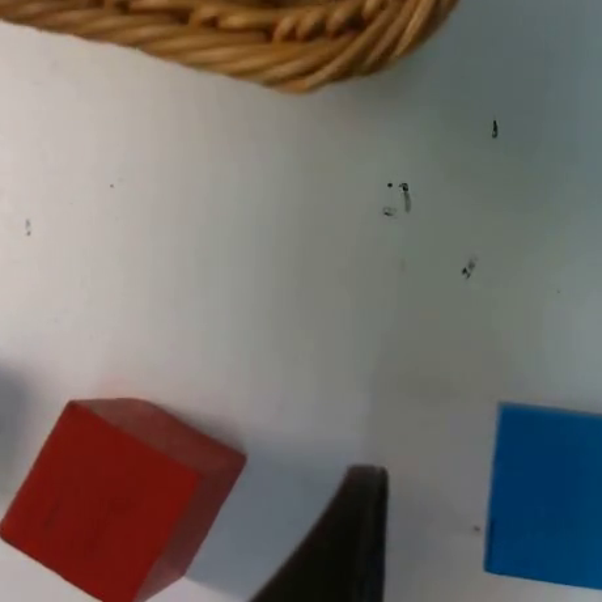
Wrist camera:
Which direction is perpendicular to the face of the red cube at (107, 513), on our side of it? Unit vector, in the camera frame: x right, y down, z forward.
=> x=-0.22, y=-0.10, z=-0.97
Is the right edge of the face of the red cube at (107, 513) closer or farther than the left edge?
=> closer
